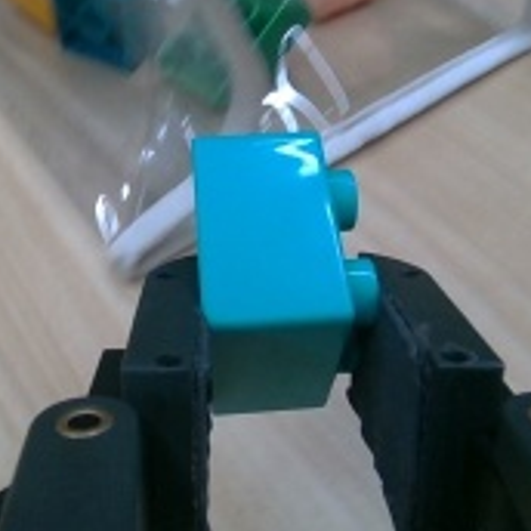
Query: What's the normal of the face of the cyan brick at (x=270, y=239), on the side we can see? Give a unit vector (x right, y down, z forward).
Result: [0.04, -0.48, -0.87]
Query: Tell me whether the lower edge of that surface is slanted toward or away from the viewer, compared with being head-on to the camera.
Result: toward
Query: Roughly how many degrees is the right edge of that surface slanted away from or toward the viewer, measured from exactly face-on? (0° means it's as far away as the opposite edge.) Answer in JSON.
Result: {"direction": "away", "degrees": 3}
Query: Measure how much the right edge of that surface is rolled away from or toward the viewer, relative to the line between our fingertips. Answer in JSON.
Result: {"direction": "toward", "degrees": 1}
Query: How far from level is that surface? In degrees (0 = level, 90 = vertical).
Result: 9 deg
